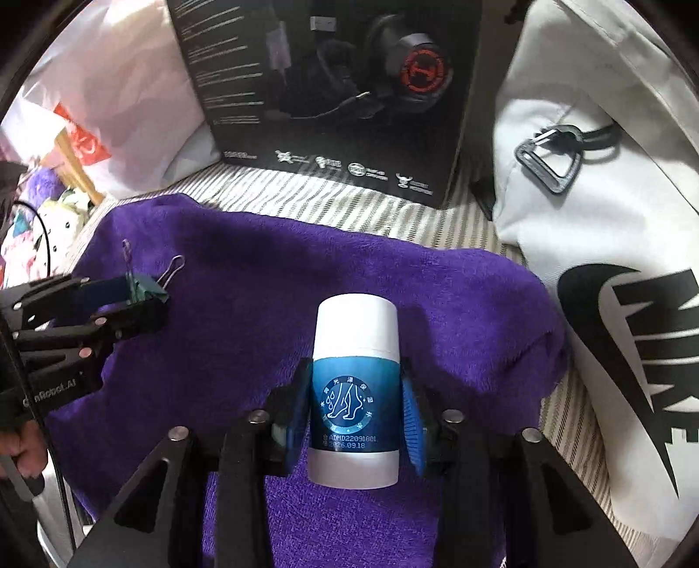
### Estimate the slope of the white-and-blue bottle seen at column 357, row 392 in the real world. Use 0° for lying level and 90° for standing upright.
4 degrees

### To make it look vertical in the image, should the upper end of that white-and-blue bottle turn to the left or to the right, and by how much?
turn it 1 degree left

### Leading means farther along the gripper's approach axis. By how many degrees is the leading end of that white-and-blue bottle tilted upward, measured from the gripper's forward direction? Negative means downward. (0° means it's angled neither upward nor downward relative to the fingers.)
51

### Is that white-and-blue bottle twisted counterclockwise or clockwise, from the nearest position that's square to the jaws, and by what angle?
2 degrees CW

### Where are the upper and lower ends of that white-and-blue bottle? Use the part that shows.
column 359, row 294 and column 354, row 489

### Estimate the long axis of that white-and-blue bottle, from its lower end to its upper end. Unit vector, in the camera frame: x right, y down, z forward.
[0.03, -0.89, 0.46]

